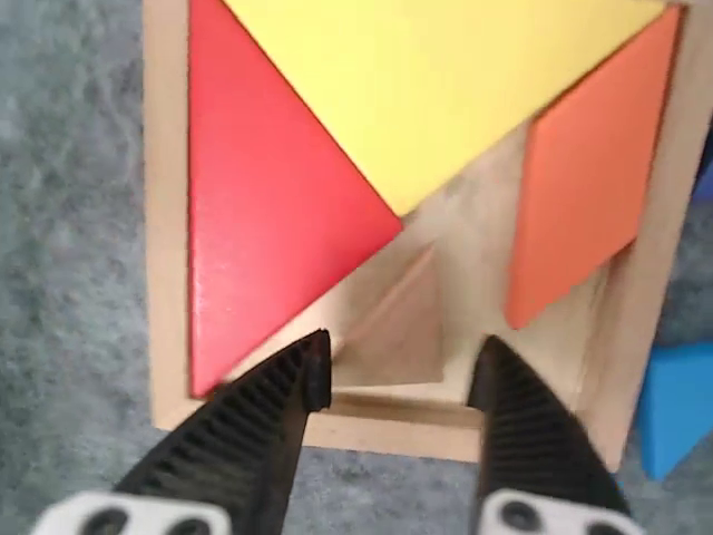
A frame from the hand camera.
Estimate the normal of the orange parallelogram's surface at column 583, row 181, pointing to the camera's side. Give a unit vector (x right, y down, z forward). x=-0.10, y=0.28, z=-0.95
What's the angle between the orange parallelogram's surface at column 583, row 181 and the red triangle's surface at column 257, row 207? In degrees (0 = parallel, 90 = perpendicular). 2 degrees
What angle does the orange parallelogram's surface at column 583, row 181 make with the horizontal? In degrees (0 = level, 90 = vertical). 3 degrees
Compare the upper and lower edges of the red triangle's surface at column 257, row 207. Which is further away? lower
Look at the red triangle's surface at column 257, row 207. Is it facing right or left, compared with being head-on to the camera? left
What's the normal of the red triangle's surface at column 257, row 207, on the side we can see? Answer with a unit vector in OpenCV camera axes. x=-0.07, y=0.28, z=-0.96
